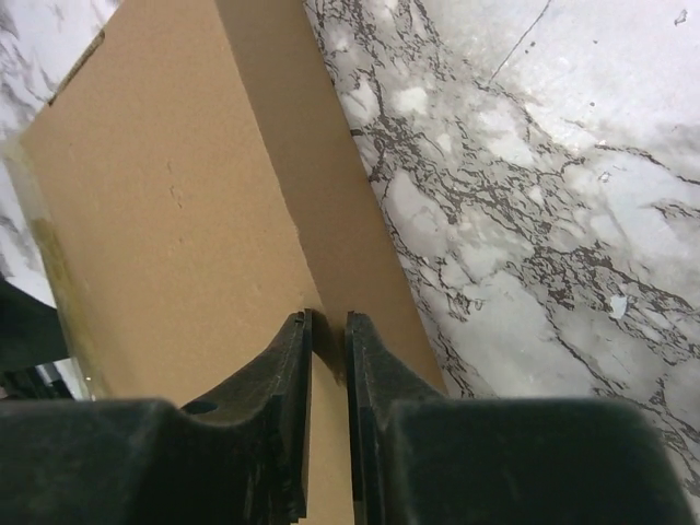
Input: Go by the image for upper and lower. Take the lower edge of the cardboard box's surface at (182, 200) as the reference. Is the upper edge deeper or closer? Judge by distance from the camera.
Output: closer
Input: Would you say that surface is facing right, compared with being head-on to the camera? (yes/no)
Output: no
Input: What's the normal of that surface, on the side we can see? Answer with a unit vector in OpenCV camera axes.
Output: x=-0.52, y=0.19, z=-0.83
